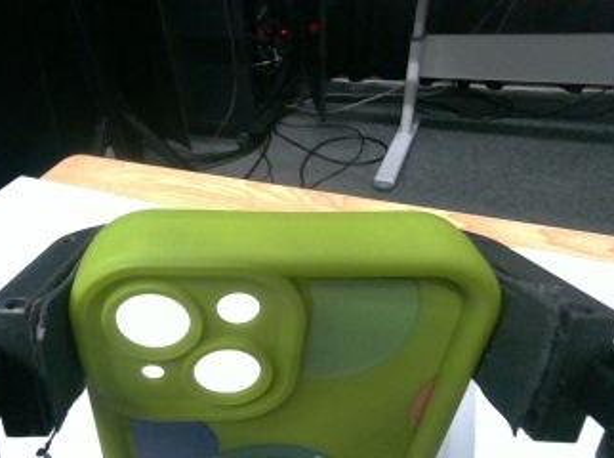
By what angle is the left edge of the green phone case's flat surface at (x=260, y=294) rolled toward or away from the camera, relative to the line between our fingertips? Toward by 1 degree
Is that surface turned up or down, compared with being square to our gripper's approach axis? Down
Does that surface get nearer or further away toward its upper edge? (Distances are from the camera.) Nearer
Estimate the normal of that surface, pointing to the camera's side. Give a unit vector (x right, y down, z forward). x=0.19, y=0.44, z=-0.88
